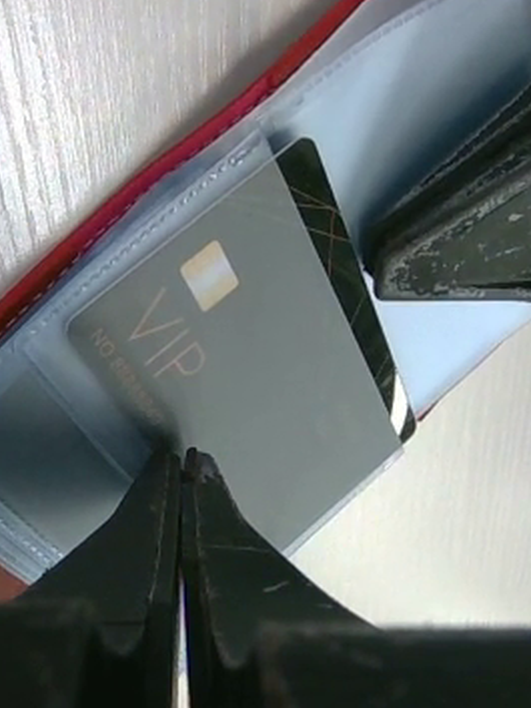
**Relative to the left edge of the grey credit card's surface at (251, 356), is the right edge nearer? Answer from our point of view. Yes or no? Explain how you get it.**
Normal (right, down, forward): [0.56, 0.40, -0.72]
Result: No

